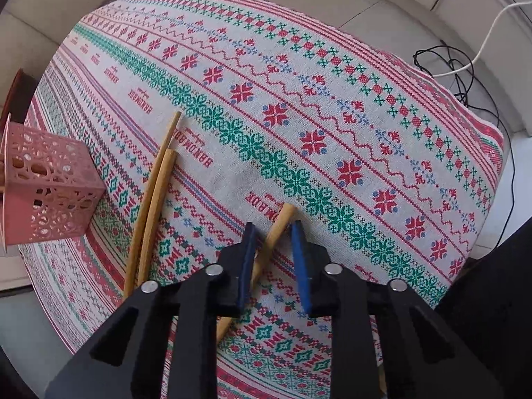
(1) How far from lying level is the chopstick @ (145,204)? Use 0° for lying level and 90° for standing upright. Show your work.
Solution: Ends: upper (179,111); lower (127,300)
Axis, lower to upper (right, down, forward): [0.36, -0.93, -0.06]
Up: [-0.16, 0.02, -0.99]
Result: 1°
